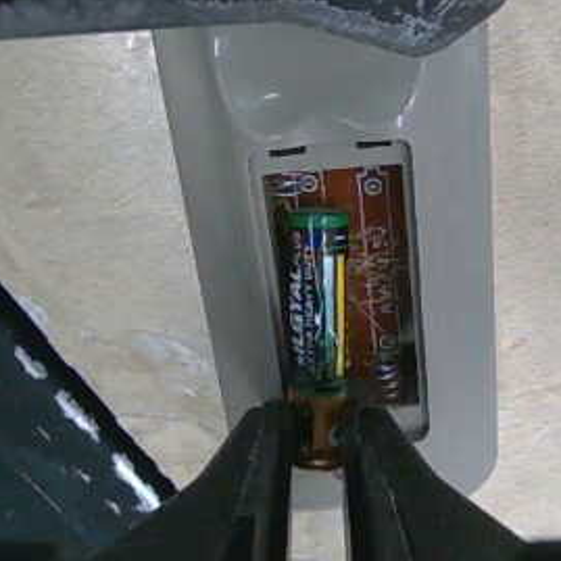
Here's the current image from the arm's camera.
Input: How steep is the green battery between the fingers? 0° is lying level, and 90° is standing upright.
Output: 9°
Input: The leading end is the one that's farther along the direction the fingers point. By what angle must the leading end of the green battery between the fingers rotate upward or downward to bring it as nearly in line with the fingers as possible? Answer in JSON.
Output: {"turn": "down", "degrees": 63}
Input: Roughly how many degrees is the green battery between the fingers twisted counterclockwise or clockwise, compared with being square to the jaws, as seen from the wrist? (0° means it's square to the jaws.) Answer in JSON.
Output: {"direction": "CW", "degrees": 1}
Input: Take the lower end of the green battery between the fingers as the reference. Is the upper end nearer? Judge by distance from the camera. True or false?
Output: True
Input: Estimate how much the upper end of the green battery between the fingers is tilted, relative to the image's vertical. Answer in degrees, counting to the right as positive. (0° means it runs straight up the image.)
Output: 0
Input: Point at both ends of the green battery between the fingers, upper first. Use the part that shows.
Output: (317, 209) and (316, 395)
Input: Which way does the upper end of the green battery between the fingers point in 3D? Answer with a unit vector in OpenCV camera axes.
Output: (-0.01, -0.93, -0.37)
